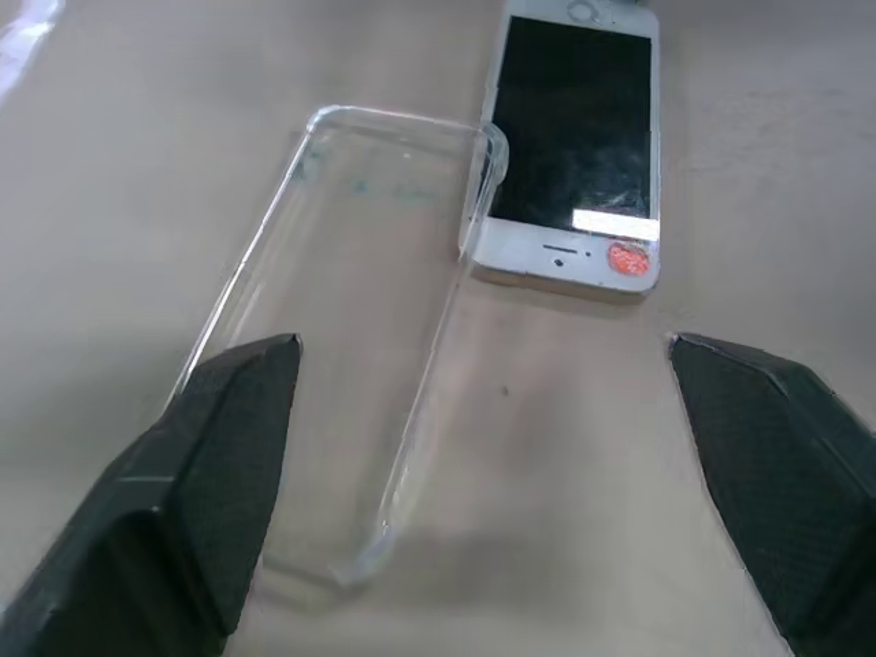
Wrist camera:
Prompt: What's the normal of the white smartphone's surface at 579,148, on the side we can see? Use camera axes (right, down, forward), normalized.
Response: (0.04, -0.41, -0.91)

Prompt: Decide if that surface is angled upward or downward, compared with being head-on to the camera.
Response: Upward.

